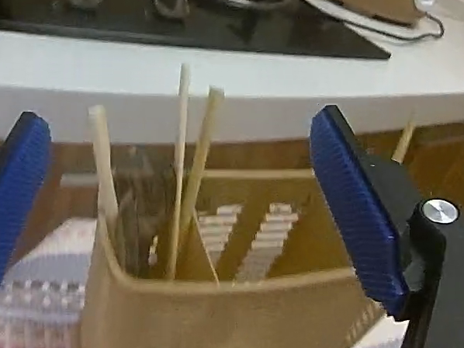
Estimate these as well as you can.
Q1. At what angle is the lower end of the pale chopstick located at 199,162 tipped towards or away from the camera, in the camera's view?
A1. away by 14°

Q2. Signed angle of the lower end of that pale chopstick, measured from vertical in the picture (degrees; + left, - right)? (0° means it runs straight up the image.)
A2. 13

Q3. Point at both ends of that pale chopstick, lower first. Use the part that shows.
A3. 181,236 and 216,87

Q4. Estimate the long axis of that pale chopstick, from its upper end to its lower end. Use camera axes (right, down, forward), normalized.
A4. (-0.22, 0.94, 0.25)

